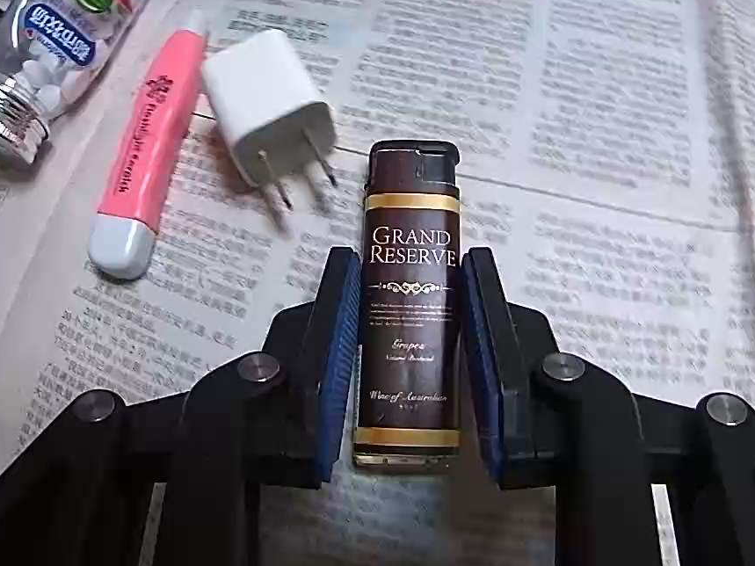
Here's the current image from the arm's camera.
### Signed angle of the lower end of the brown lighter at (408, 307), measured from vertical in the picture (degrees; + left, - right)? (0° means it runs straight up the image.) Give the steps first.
Ends: lower (403, 472); upper (412, 139)
Result: 2

